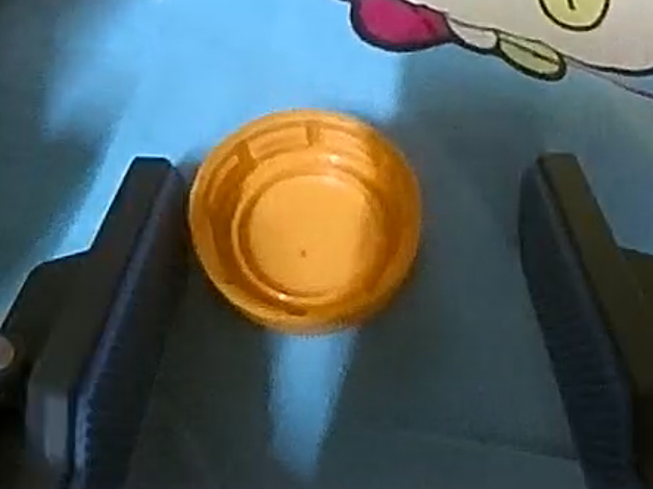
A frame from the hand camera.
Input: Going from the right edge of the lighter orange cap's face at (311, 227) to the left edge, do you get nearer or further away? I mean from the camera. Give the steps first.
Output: Normal (right, down, forward): (-0.19, -0.16, -0.97)
Result: further away
